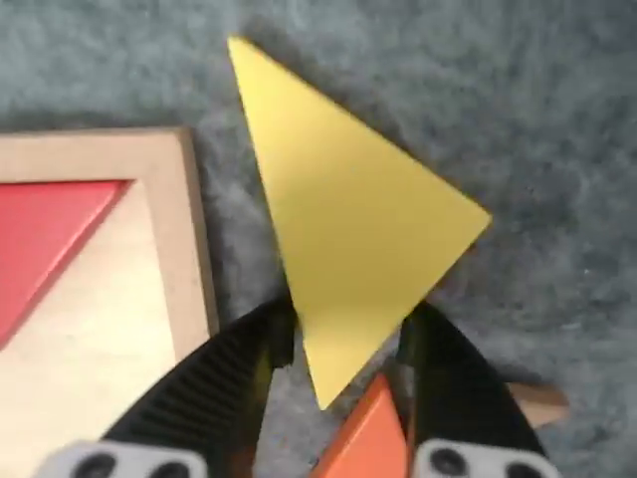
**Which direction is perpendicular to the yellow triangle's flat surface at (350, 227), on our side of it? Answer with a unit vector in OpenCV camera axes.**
x=-0.06, y=0.34, z=-0.94

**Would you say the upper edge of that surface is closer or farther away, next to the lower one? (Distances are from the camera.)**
Closer

